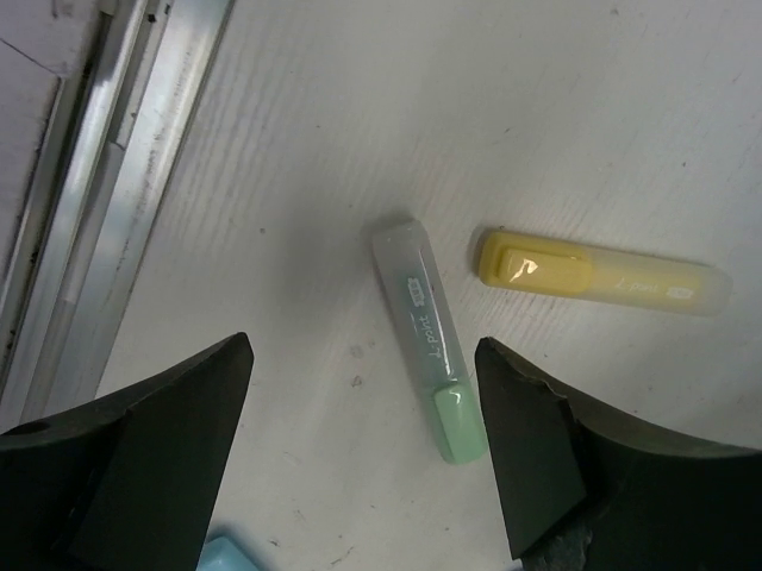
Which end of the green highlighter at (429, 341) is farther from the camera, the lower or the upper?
Lower.

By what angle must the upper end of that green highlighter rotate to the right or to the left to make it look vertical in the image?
Turn it right by 17 deg.

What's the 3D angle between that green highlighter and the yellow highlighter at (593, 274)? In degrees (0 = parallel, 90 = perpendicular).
63 deg.

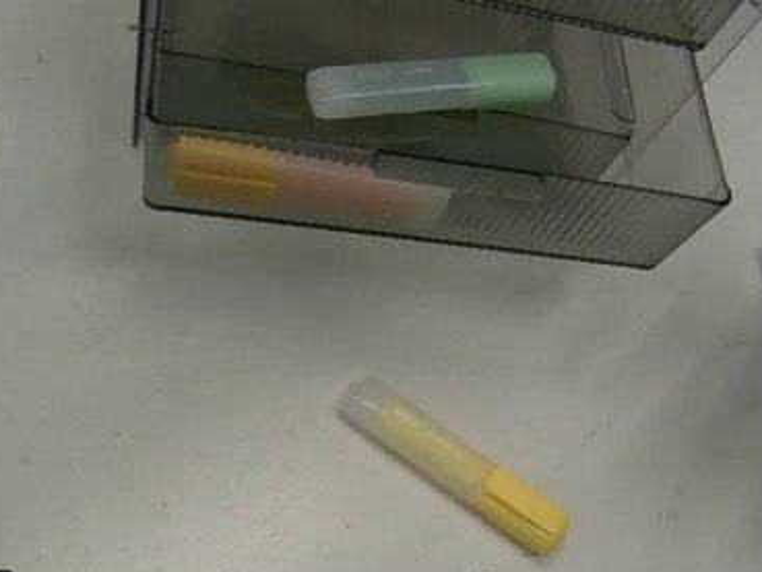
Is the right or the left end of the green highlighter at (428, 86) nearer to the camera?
Left.

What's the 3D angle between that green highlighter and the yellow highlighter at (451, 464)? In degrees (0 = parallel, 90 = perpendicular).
49 deg.

